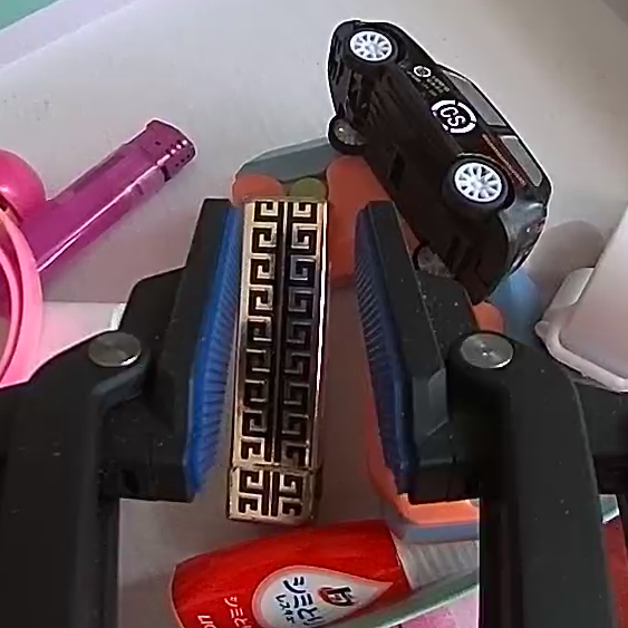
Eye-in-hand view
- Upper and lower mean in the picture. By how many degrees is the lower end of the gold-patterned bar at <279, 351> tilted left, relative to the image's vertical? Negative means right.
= 4
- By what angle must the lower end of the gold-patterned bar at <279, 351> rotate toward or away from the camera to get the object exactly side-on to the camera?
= turn it 8 deg toward the camera
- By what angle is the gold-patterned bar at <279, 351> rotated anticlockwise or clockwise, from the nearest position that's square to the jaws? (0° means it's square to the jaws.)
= 5 deg clockwise
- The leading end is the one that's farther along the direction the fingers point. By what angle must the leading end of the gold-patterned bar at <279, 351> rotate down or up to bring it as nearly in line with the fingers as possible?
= turn it 57 deg down
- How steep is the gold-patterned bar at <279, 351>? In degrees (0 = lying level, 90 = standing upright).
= 20 deg
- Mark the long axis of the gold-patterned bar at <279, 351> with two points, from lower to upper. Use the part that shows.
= <265, 524> and <292, 176>
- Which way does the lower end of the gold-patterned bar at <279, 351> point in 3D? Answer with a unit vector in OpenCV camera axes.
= x=-0.07, y=1.00, z=0.07
